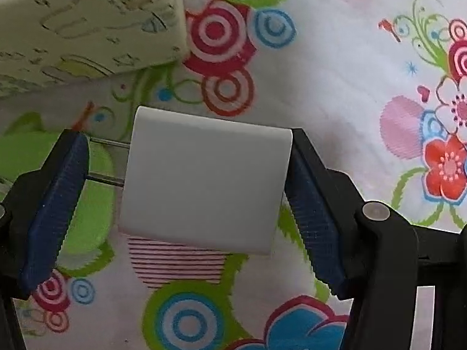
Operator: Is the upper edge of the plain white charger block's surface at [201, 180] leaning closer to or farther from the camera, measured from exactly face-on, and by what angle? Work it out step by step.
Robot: Normal (right, down, forward): [0.05, 0.09, -0.99]
Result: 6 deg closer
